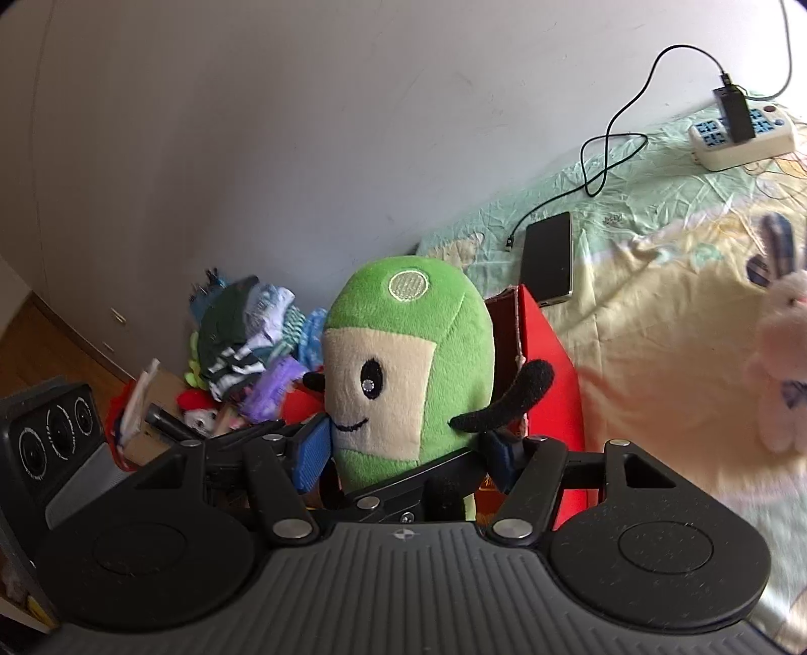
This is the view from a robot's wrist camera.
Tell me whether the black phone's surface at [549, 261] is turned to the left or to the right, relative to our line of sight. to the left
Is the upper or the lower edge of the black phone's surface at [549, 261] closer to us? the lower edge
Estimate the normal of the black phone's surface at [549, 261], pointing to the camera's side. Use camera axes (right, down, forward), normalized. (-0.63, -0.58, -0.52)
